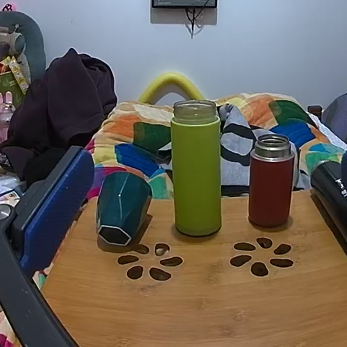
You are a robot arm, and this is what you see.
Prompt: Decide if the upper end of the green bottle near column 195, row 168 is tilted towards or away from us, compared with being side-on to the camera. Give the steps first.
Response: Ends: upper column 197, row 100; lower column 194, row 236
Axis, lower to upper (right, down, forward): x=0.00, y=-0.91, z=-0.42
Result: Towards.

